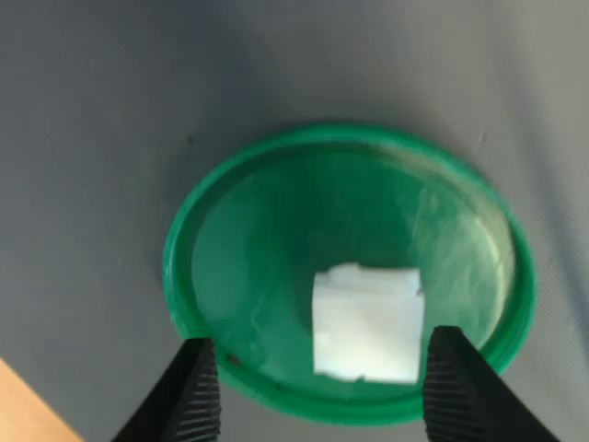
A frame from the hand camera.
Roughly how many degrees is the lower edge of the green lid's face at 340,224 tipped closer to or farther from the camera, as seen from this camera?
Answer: farther by 31°
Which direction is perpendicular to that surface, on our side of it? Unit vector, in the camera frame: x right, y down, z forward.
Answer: (-0.13, 0.50, -0.85)
